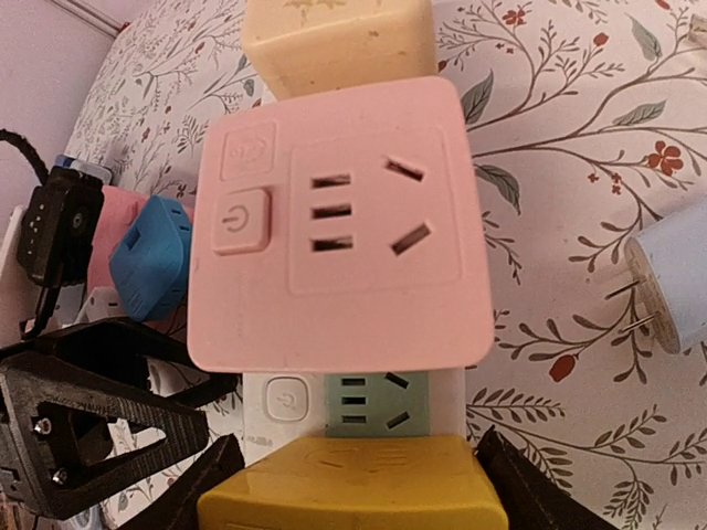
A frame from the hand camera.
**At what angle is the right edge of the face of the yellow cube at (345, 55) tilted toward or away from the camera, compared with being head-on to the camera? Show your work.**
Normal (right, down, forward): x=0.05, y=0.94, z=-0.34
Result: Away by 3 degrees

